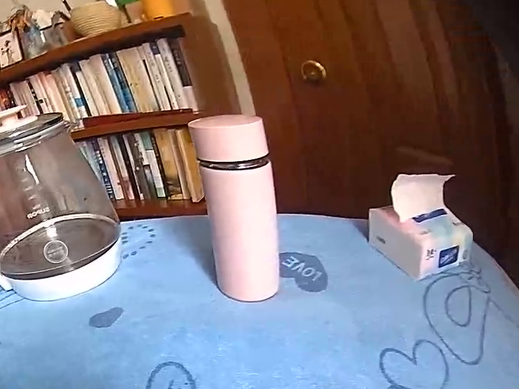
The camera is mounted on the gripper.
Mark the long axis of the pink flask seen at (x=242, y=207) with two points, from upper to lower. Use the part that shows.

(x=226, y=115) and (x=248, y=301)

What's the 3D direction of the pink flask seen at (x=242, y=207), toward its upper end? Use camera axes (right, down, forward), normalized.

(-0.04, -0.95, -0.31)

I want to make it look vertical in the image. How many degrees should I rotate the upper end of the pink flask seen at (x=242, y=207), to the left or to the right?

turn it to the right by 7 deg

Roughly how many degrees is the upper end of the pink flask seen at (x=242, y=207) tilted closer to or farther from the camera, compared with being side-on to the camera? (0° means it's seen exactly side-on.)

closer to the camera by 21 deg

